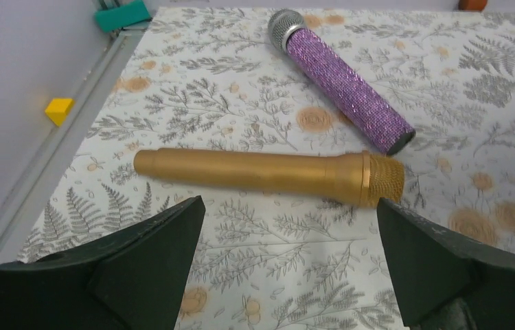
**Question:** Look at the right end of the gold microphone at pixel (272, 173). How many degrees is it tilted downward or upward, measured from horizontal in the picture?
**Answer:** 5 degrees down.

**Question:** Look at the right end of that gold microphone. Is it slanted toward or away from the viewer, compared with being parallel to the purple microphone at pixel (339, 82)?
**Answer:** Away.

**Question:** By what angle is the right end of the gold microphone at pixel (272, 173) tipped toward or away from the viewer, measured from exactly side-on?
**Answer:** 17 degrees toward.

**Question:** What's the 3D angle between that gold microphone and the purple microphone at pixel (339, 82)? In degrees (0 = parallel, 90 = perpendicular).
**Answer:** 49 degrees.

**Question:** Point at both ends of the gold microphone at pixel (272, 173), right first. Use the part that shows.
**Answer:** (403, 184) and (134, 161)

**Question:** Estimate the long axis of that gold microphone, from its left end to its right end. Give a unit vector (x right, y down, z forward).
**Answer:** (0.95, 0.08, -0.30)

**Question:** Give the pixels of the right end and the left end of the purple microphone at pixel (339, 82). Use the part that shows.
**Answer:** (404, 146) and (272, 16)

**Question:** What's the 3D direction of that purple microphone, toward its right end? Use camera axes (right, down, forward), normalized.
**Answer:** (0.46, 0.71, -0.53)

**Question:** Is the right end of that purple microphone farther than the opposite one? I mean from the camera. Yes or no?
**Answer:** No.

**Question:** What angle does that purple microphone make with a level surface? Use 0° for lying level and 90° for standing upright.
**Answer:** 2 degrees.

